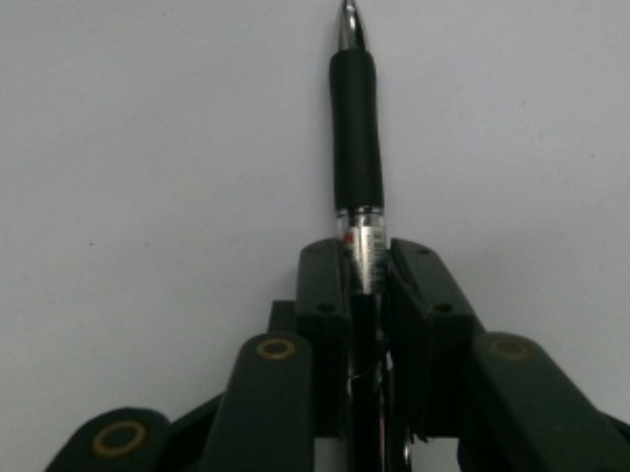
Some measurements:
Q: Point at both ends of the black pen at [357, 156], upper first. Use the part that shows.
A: [346, 0] and [367, 294]
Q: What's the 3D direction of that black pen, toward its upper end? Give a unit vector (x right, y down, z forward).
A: [-0.05, -0.98, 0.20]
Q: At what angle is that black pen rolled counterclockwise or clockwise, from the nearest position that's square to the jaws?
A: 3 deg CCW.
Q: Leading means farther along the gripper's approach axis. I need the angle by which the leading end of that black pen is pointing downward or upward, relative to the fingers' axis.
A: 63 deg up.
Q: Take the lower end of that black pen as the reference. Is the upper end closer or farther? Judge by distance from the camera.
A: Farther.
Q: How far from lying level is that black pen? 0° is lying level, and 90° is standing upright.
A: 4 deg.
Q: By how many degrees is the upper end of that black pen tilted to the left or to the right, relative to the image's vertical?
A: 4 deg left.
